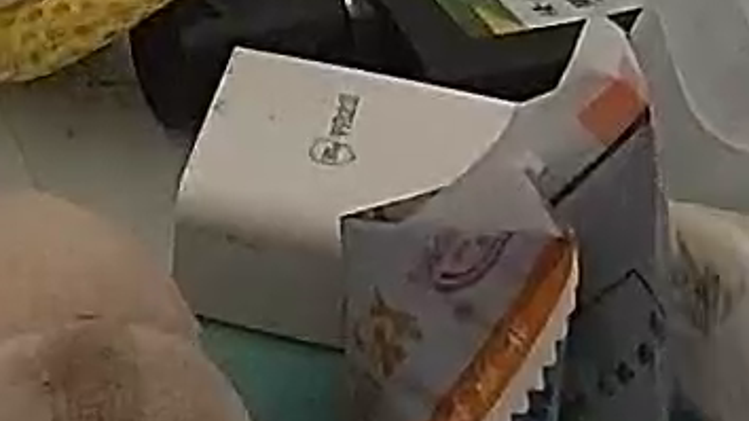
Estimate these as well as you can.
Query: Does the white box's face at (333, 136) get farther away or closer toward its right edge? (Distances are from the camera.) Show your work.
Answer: Normal (right, down, forward): x=0.14, y=-0.73, z=-0.67
Result: farther away
